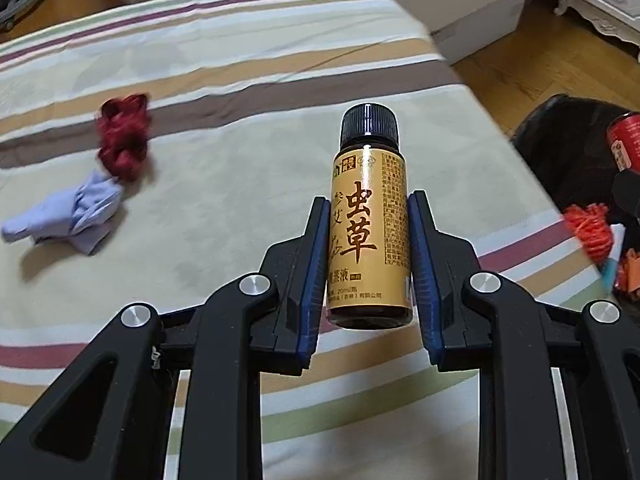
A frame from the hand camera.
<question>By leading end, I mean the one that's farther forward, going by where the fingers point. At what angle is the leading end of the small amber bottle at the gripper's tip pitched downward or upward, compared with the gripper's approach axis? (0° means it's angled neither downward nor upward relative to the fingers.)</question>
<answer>35° upward</answer>
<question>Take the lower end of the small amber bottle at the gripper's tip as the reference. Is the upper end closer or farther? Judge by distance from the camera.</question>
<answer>farther</answer>
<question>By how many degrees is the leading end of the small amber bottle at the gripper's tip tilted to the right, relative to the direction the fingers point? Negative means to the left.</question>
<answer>0</answer>
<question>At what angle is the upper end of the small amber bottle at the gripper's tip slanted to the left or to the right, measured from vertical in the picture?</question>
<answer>1° to the left</answer>
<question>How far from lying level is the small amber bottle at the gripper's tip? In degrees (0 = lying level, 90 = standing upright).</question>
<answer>7°</answer>
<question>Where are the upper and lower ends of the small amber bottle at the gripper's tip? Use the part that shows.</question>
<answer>x=366, y=103 and x=369, y=329</answer>
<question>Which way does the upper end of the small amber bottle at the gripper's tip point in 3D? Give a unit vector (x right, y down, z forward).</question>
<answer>x=0.05, y=-0.93, z=0.36</answer>
